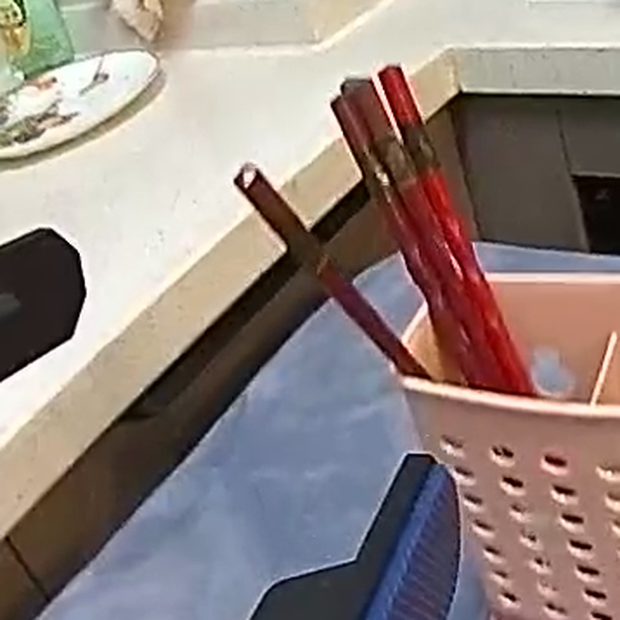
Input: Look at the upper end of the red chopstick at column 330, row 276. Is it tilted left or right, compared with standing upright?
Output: left
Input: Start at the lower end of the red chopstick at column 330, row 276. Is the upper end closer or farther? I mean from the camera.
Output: closer
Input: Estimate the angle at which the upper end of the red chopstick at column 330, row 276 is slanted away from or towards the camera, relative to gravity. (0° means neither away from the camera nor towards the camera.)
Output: 14° towards
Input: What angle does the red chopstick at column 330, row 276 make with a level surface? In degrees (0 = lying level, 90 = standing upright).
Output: 69°
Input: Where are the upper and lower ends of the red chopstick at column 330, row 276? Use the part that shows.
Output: column 239, row 169 and column 423, row 381
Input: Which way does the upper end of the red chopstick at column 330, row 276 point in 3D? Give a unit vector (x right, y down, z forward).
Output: x=-0.51, y=-0.54, z=-0.67
